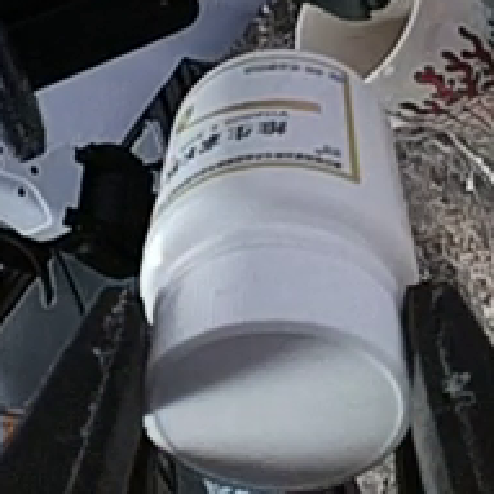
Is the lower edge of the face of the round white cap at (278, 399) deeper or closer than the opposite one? Deeper.
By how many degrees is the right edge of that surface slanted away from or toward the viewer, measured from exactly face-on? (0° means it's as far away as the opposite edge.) Toward the viewer by 1 degree.
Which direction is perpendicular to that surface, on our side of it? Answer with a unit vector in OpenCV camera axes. [-0.04, 0.60, -0.80]
